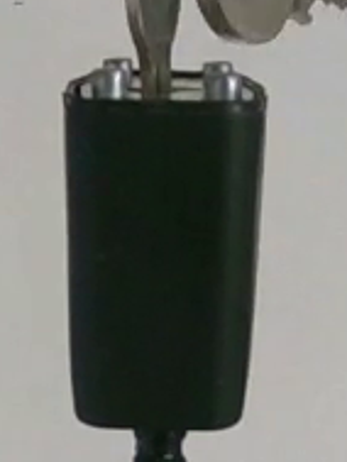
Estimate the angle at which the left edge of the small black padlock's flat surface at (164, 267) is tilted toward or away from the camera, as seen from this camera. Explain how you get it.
Normal (right, down, forward): x=-0.07, y=0.20, z=-0.98
Result: 5° away
